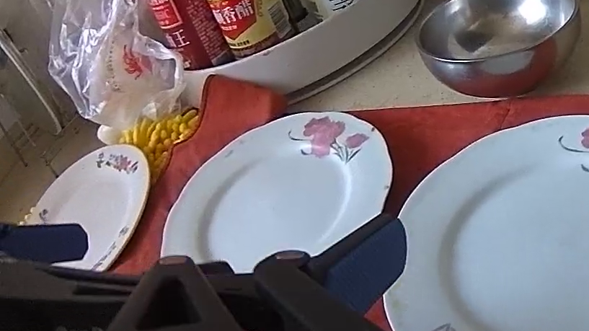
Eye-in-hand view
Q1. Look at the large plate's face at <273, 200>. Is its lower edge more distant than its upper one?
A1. No.

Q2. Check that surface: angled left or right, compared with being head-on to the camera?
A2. Left.

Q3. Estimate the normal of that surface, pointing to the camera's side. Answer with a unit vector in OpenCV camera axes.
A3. [-0.43, -0.71, -0.56]

